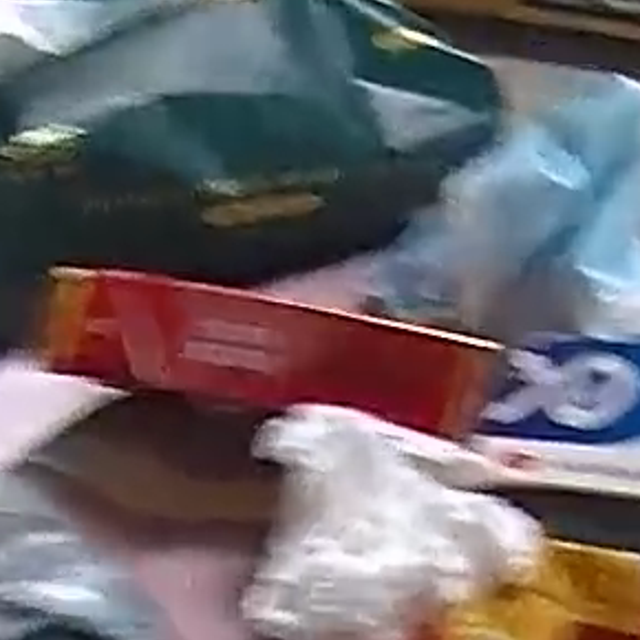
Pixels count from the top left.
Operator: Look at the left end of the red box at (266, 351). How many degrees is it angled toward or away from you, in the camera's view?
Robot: 7 degrees away.
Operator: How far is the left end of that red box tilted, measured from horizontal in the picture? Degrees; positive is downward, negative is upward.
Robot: -9
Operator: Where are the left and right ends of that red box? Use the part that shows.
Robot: (39, 320) and (492, 396)
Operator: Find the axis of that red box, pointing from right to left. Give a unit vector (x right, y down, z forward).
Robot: (-0.97, -0.21, 0.09)
